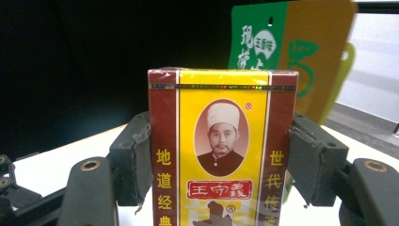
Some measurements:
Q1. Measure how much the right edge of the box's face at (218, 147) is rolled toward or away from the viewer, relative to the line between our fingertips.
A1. Toward by 1 degree

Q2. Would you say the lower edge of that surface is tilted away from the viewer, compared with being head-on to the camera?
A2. Yes

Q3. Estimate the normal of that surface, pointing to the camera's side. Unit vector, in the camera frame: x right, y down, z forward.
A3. x=0.00, y=0.21, z=-0.98

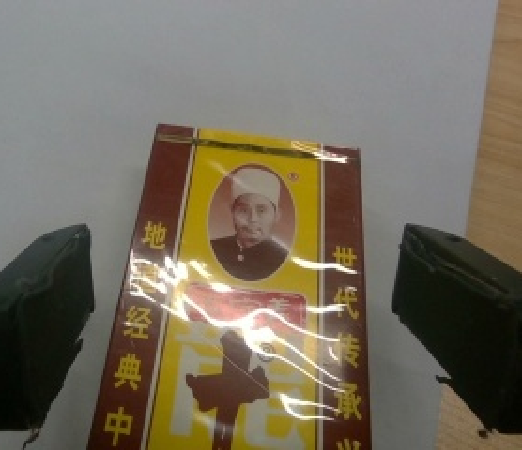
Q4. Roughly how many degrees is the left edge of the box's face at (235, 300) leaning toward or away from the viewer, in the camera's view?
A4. Toward by 6 degrees

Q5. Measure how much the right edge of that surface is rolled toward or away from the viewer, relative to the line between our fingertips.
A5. Away by 1 degree

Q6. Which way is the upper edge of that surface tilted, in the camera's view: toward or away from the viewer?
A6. Away

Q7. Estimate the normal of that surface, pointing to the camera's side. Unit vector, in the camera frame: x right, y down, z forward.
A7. x=0.15, y=-0.43, z=-0.89

